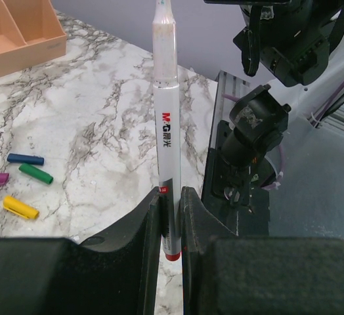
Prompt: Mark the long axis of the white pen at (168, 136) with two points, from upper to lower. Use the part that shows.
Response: (163, 0) and (172, 260)

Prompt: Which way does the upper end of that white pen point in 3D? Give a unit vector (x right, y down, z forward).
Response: [-0.03, -0.87, -0.49]

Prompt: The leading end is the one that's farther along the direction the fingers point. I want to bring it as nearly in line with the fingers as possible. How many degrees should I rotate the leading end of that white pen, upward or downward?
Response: turn it 70 deg down

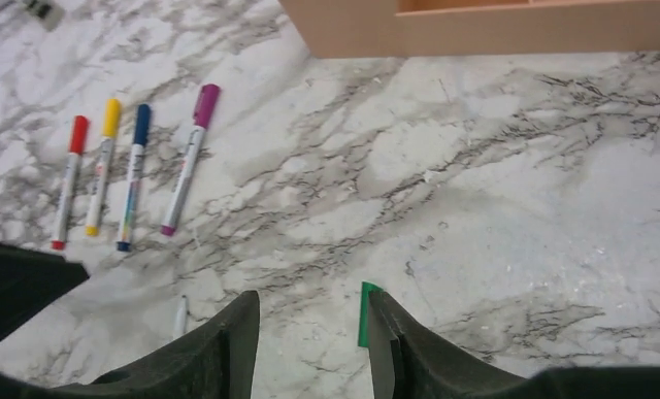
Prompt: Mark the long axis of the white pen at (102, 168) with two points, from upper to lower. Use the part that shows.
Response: (116, 99) and (89, 235)

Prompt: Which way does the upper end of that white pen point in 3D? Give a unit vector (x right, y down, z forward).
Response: [0.04, -0.93, 0.36]

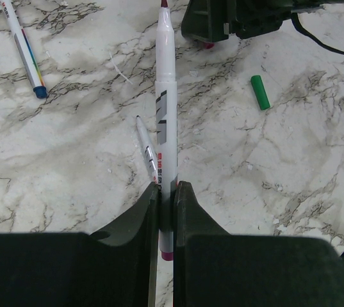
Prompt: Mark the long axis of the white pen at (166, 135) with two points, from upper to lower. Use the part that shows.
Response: (165, 0) and (167, 260)

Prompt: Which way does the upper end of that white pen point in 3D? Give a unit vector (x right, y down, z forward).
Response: [0.00, -0.97, -0.25]

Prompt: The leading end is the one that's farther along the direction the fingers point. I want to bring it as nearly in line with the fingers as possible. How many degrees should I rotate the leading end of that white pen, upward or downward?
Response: turn it 55 deg down

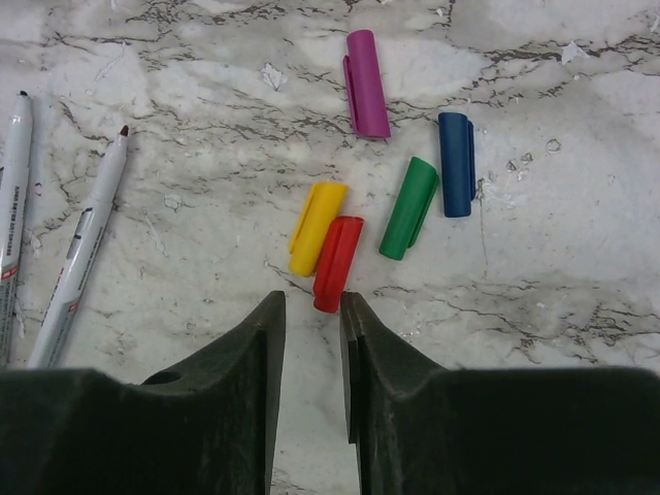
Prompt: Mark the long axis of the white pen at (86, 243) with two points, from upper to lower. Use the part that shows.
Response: (128, 127) and (41, 369)

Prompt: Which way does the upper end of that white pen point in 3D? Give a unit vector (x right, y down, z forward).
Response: [0.41, -0.90, -0.14]

